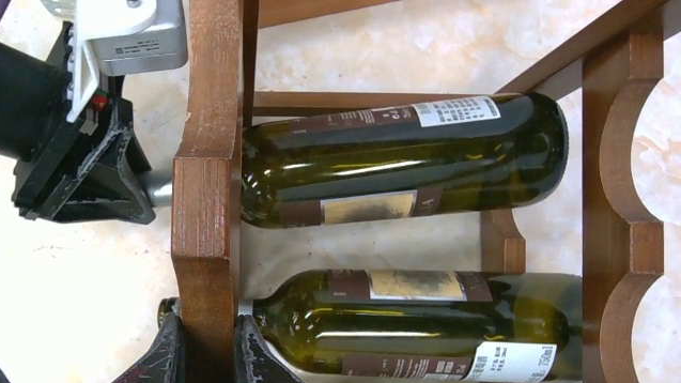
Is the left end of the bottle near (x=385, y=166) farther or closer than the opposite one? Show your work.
Ends: left (x=238, y=184); right (x=567, y=145)
Axis, right to left (right, down, forward): [-0.96, 0.10, -0.24]
Result: closer
